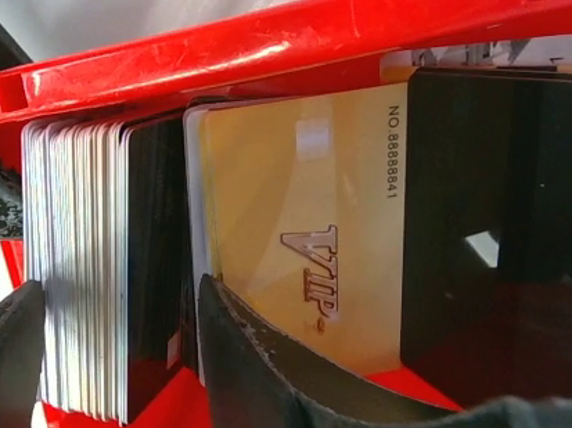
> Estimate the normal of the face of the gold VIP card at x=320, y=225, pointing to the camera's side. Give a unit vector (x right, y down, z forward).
(0.30, 0.29, -0.91)
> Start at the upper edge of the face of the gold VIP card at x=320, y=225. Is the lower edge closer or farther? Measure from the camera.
Farther
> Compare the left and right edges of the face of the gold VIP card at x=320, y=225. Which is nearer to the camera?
Left
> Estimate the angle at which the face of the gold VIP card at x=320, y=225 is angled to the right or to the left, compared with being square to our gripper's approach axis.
Right by 2 deg
